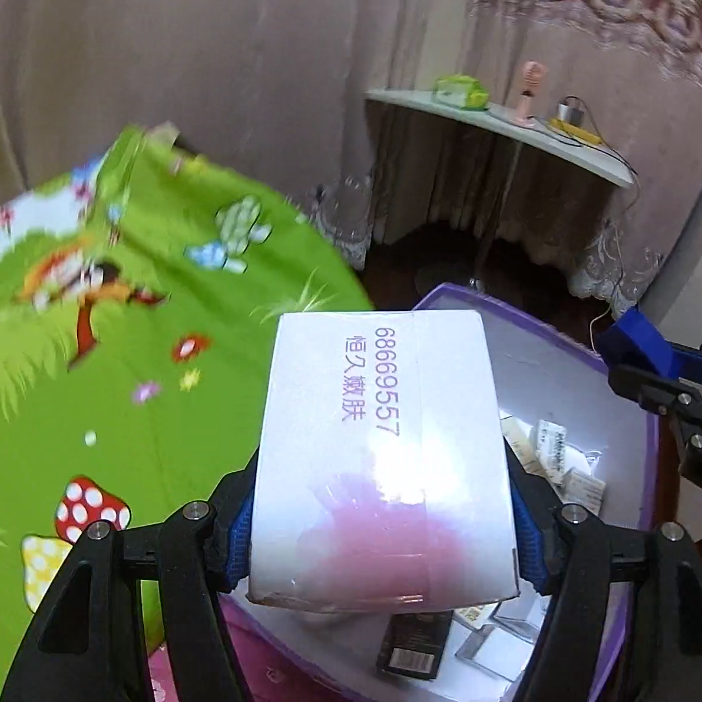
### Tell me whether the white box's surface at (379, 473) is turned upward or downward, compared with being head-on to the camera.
Upward

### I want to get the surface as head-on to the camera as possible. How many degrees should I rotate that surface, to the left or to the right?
Turn it to the right by 1°

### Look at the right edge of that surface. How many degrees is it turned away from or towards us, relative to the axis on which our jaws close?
Towards us by 1°

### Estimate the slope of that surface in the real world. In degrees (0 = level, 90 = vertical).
12°

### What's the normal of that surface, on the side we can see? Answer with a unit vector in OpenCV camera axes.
[-0.08, -0.54, -0.84]

